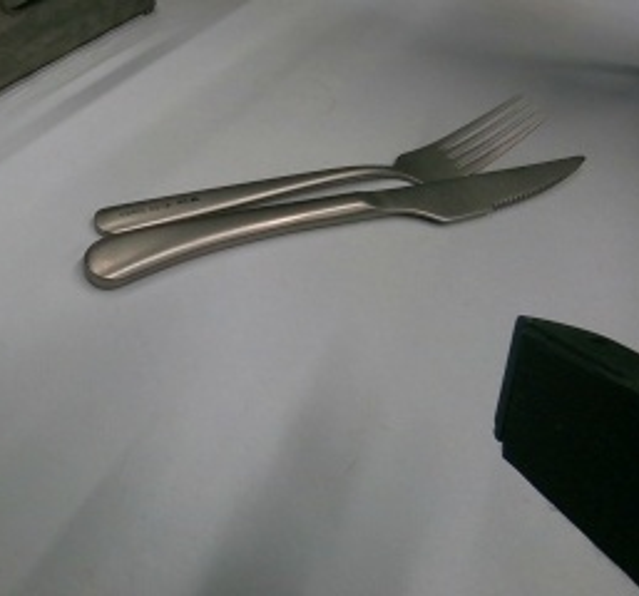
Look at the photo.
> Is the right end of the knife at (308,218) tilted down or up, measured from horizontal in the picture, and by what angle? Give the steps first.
Ends: right (584,174); left (81,254)
Result: Up by 9 degrees.
